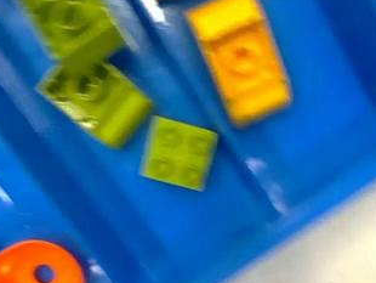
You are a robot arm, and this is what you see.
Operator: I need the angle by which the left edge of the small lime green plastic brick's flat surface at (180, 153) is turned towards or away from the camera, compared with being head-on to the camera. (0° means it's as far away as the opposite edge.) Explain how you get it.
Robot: Normal (right, down, forward): (0.00, 0.07, -1.00)
Result: away by 1 degree
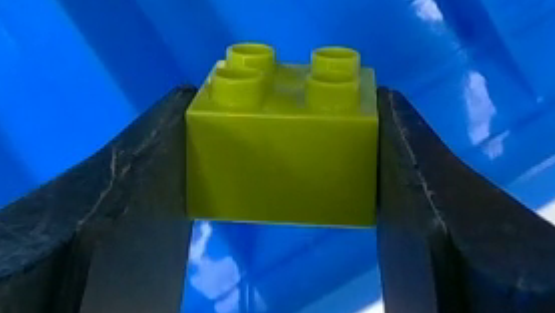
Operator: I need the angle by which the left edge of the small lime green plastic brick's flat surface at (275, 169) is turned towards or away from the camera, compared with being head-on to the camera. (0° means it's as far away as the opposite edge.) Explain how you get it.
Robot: Normal (right, down, forward): (-0.10, 0.42, -0.90)
Result: away by 7 degrees
